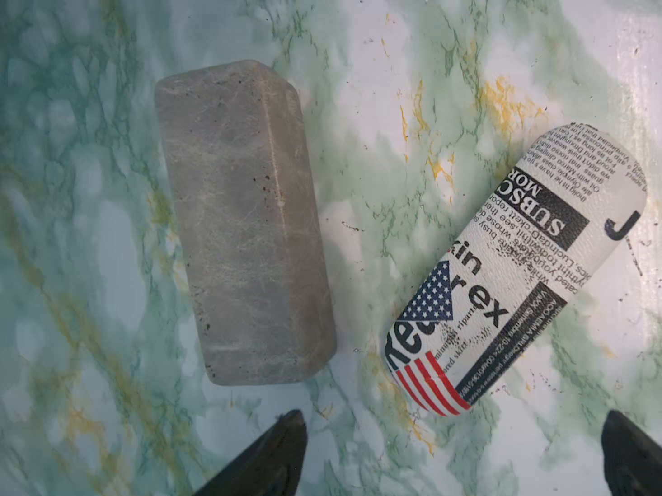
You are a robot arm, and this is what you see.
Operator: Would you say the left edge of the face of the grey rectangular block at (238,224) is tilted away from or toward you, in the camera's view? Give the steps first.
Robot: Normal (right, down, forward): [-0.49, 0.09, -0.87]
Result: away
